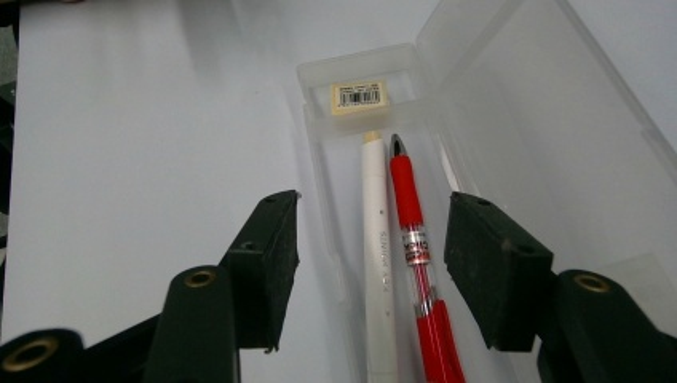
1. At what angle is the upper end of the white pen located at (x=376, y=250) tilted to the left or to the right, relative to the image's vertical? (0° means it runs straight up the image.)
To the left by 2 degrees.
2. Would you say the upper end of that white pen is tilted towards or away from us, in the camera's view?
Away from us.
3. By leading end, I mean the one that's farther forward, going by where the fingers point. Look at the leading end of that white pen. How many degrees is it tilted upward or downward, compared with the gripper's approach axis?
Upward by 51 degrees.
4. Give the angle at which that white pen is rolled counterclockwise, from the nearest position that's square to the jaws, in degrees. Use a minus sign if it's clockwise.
0
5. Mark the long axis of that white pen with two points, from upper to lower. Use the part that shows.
(x=371, y=131) and (x=382, y=382)
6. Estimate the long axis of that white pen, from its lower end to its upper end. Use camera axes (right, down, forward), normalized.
(0.00, -0.94, 0.35)
